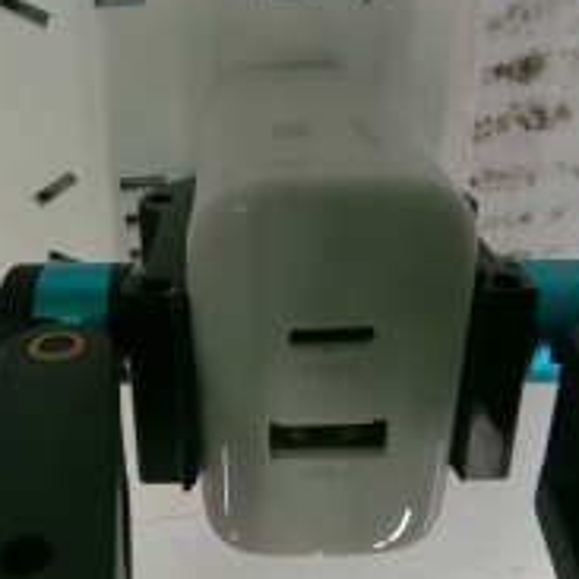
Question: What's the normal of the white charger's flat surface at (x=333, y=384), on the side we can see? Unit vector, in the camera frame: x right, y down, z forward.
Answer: x=0.10, y=0.45, z=-0.89

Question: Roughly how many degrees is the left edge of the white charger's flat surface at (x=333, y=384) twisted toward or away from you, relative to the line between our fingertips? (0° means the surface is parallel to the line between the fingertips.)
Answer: toward by 1 degree

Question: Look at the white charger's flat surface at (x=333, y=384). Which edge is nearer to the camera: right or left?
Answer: left

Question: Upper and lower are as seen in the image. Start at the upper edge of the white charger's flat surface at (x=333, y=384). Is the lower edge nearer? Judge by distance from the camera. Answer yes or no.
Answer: no

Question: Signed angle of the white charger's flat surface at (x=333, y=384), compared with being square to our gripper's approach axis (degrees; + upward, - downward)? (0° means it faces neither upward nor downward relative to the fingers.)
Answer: -5

